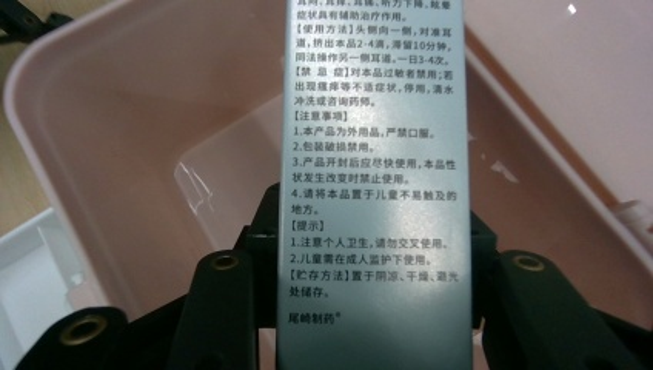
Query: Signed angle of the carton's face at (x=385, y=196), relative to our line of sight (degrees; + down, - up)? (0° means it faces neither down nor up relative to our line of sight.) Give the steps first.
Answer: Normal (right, down, forward): [0.01, -0.10, -1.00]
Result: -4
